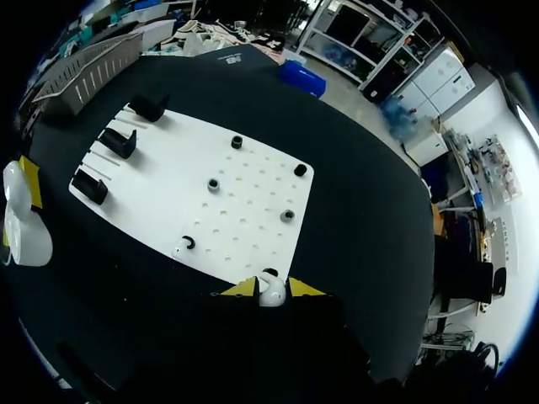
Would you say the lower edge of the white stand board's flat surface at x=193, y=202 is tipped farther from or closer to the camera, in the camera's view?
closer to the camera
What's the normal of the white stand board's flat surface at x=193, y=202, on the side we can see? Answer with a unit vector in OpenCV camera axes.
(0.28, -0.32, -0.91)
